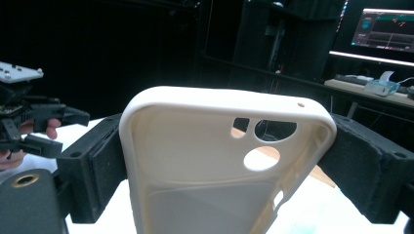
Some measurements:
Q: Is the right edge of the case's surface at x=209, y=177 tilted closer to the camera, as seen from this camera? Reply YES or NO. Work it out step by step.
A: Normal (right, down, forward): (0.12, 0.48, -0.87)
Result: NO
